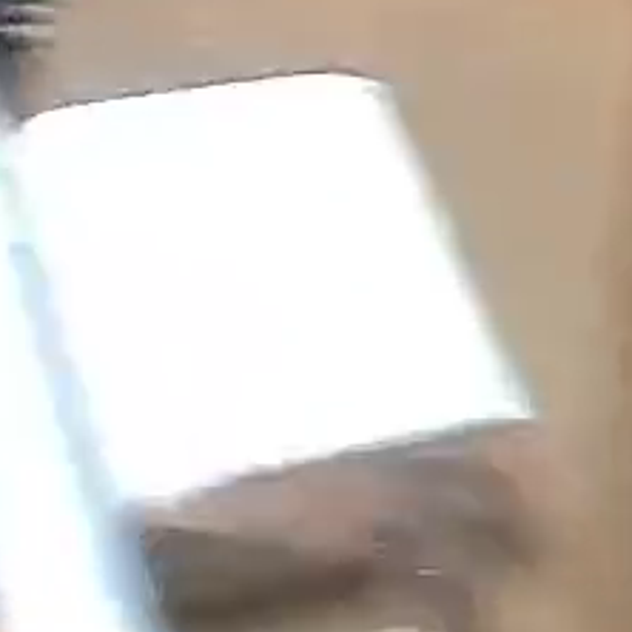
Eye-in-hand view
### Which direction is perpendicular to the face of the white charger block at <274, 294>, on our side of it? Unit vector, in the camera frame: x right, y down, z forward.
x=0.16, y=-0.61, z=-0.78

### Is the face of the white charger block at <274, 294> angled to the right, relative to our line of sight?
Yes.

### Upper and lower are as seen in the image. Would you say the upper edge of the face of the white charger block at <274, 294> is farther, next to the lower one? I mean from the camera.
Yes.

